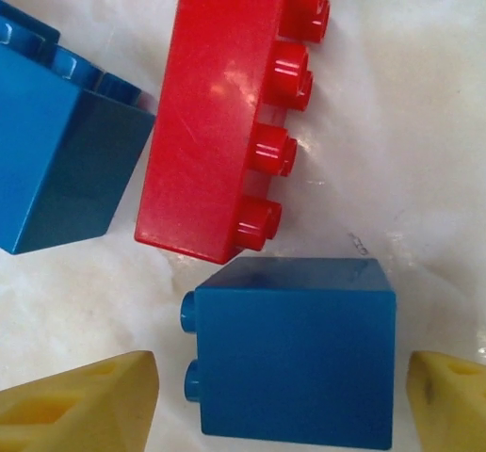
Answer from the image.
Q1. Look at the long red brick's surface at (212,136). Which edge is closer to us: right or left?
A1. right

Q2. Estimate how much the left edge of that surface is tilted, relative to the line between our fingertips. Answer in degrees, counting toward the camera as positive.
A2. -9

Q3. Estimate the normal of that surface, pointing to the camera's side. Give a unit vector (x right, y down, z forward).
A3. [-0.25, 0.13, -0.96]

